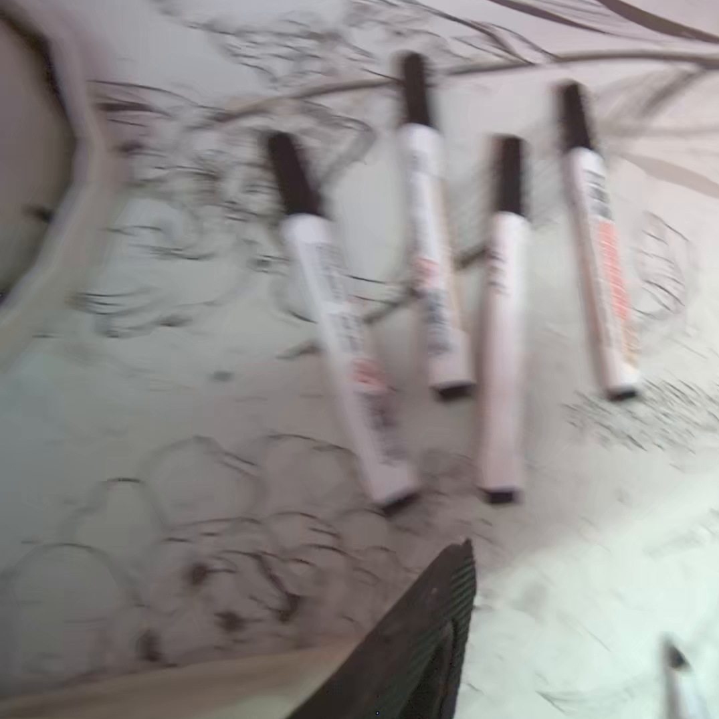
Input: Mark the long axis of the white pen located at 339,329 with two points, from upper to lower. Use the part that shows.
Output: 275,132 and 397,506
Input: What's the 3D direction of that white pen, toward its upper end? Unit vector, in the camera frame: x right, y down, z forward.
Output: (-0.30, -0.94, 0.18)
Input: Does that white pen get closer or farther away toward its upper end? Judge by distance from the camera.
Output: farther away
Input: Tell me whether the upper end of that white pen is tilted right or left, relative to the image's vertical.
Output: left
